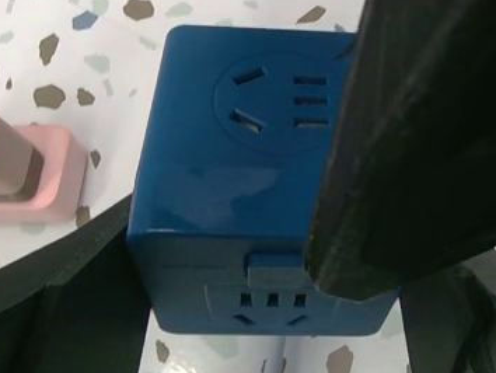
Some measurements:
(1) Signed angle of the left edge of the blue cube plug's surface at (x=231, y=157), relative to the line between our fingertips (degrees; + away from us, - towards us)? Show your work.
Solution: Normal (right, down, forward): x=-0.02, y=-0.53, z=-0.85
Line between the fingertips: x=1.00, y=0.01, z=-0.09
Result: -3
